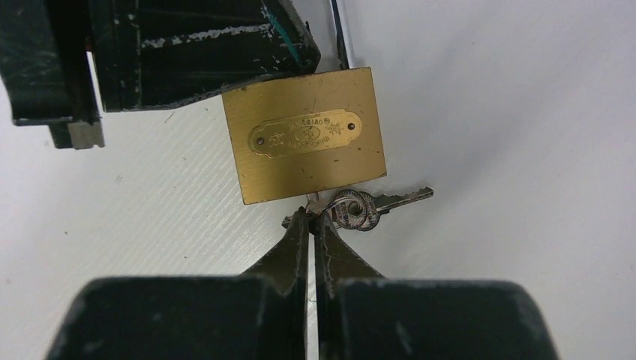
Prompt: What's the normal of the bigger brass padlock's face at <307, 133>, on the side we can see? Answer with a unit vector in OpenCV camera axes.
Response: x=0.10, y=0.13, z=-0.99

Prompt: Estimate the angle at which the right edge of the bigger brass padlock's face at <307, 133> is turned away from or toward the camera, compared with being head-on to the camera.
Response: 4 deg away from the camera

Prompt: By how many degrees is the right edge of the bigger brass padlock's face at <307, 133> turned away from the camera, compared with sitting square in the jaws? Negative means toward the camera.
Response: 5

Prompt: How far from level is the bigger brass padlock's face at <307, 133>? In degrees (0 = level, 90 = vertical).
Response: 10 deg

